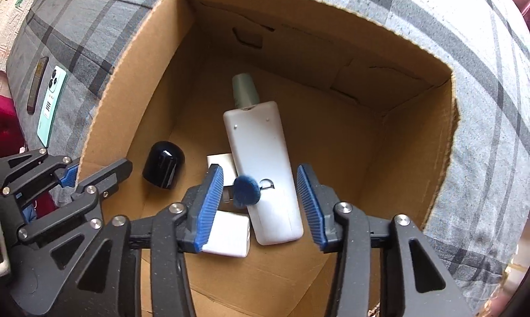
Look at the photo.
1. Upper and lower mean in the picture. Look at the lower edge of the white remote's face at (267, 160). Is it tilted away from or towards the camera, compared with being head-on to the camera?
Away
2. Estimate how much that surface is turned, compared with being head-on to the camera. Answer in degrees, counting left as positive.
-1
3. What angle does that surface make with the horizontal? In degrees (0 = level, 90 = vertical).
10°
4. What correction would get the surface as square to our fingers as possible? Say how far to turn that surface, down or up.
Turn it down by 17°
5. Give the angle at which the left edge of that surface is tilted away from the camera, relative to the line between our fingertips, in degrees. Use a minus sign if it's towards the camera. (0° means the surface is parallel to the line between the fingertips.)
0
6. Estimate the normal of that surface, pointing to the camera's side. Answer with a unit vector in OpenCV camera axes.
(0.01, 0.17, -0.98)
